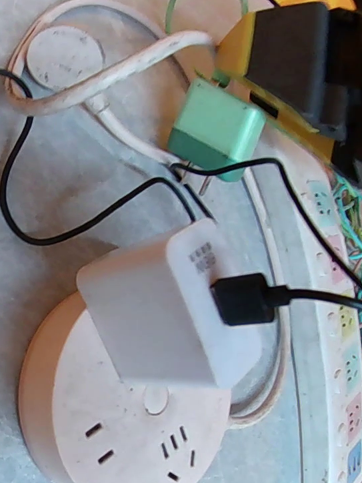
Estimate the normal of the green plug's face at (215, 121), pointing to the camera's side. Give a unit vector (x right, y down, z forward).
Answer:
x=-0.10, y=0.02, z=-0.99
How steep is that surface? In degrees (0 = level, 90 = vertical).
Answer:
54°
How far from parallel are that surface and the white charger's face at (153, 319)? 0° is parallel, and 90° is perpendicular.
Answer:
36°
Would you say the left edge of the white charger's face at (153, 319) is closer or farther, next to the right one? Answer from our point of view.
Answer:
farther
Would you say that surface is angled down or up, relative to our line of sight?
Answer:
down
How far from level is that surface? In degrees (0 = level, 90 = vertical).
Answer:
88°
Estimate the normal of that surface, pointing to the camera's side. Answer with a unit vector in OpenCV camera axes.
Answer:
x=-0.56, y=0.35, z=-0.75
